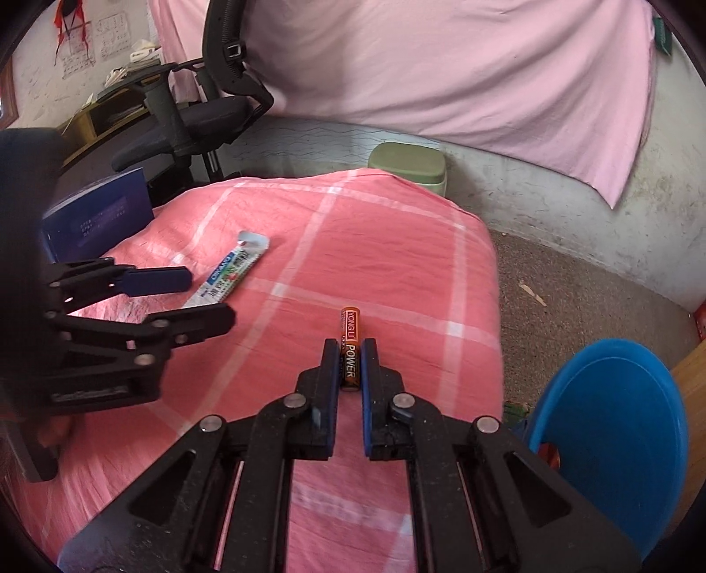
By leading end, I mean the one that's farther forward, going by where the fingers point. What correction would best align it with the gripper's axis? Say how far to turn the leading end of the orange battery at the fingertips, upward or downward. turn it downward by 33 degrees
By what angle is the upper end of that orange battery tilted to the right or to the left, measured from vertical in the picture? to the right by 1 degree
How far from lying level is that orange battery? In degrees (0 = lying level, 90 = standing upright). 0 degrees
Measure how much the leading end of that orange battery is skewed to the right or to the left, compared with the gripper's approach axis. to the right by 1 degree
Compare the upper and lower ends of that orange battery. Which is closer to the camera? the lower end
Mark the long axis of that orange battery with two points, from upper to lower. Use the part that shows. <351, 306> and <350, 391>
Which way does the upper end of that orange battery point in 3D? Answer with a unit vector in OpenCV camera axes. x=0.01, y=-0.75, z=0.66
